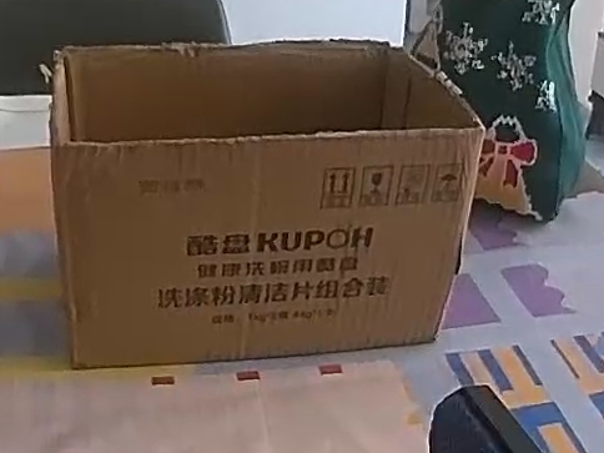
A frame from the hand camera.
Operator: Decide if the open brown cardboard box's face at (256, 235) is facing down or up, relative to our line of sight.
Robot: Down
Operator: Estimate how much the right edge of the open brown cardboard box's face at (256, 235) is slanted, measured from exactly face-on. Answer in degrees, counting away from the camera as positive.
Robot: 12
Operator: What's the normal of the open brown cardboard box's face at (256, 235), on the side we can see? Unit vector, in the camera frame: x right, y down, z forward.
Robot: [0.23, 0.54, -0.81]
